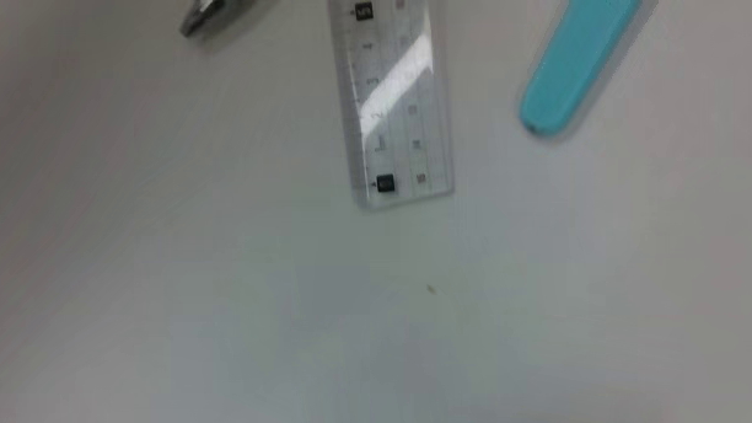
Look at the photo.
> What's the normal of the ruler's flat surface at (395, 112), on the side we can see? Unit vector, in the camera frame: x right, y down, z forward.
[-0.16, -0.10, -0.98]
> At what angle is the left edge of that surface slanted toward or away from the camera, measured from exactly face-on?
Away by 8 degrees
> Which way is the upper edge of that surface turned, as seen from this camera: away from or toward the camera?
Away
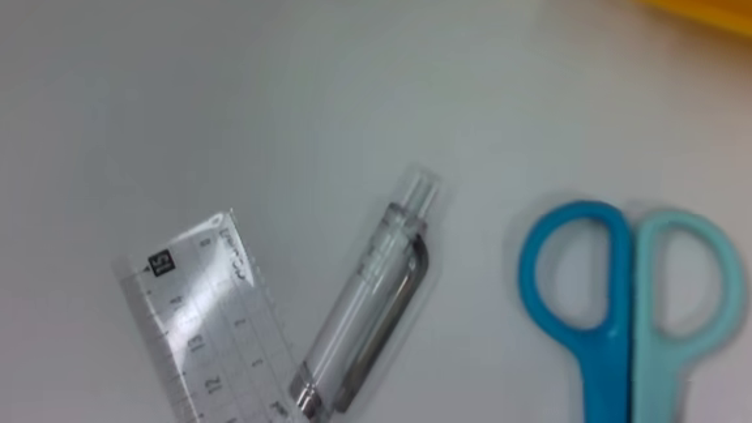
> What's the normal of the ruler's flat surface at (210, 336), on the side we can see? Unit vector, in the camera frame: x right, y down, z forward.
[-0.14, -0.19, -0.97]
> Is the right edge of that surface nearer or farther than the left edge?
Nearer
